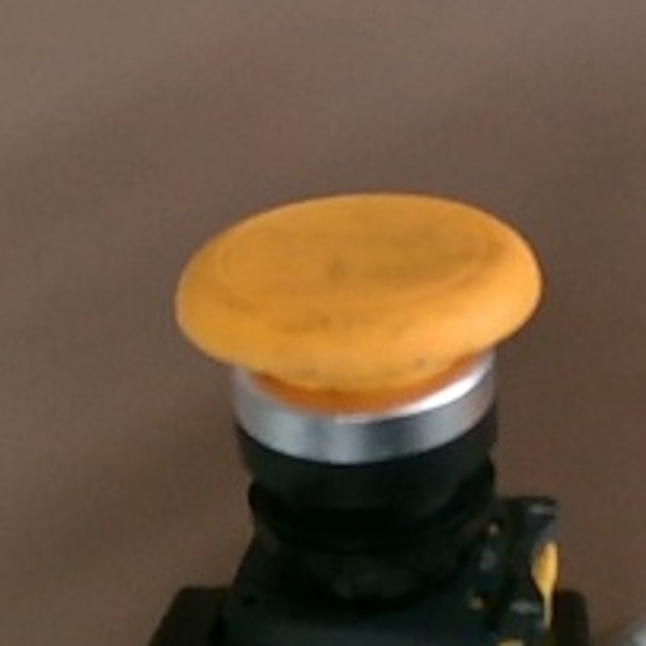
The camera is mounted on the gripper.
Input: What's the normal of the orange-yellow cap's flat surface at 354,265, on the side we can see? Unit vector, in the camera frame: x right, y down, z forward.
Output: x=-0.08, y=-0.89, z=-0.45
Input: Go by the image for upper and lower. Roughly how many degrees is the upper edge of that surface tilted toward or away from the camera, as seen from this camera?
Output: Away by 65 degrees
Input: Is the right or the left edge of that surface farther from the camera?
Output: Left
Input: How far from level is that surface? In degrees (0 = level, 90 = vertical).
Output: 80 degrees
